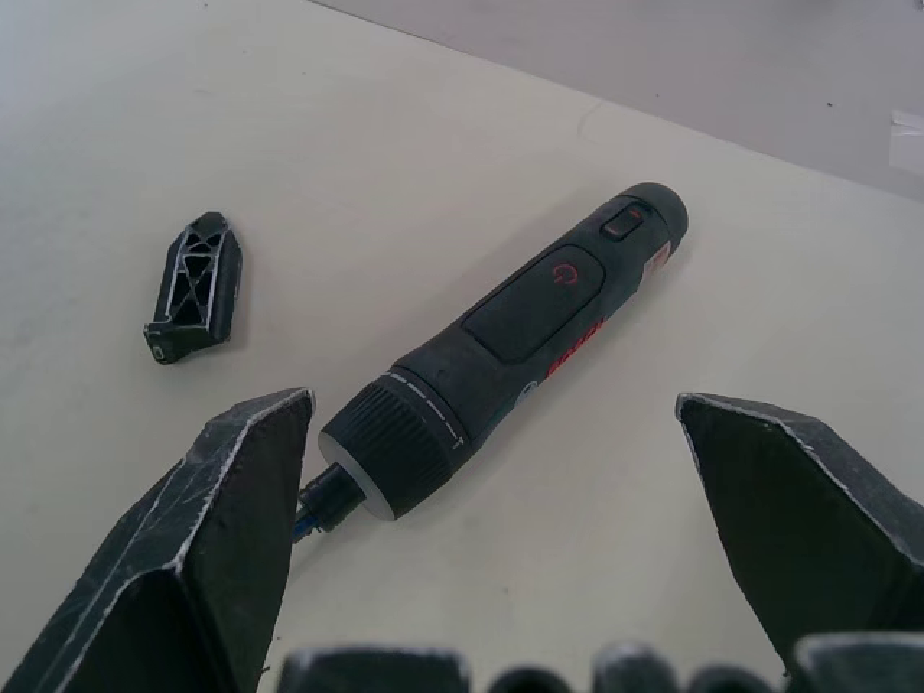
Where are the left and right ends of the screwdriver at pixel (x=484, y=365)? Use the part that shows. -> (x=292, y=535) and (x=675, y=194)
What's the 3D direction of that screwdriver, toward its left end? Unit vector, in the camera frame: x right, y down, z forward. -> [-0.68, 0.58, -0.45]
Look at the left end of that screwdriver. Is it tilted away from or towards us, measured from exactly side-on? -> Towards
